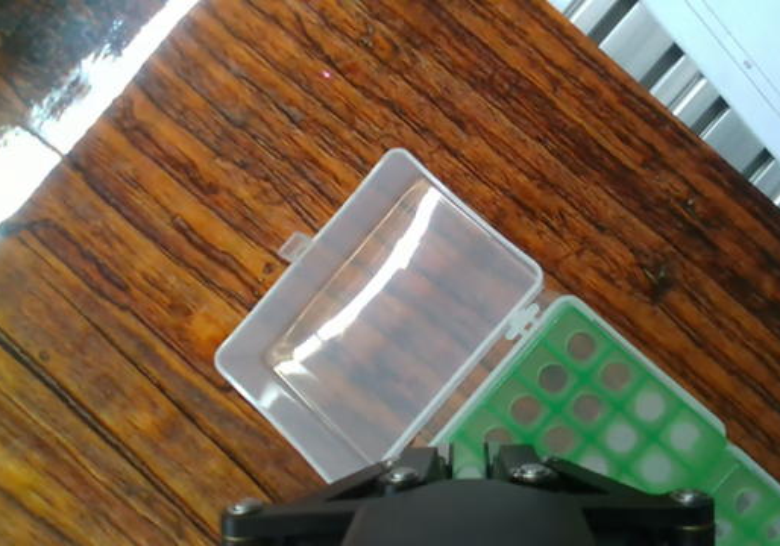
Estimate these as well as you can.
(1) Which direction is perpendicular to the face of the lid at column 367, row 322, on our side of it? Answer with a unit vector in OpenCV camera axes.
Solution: (-0.13, 0.07, -0.99)
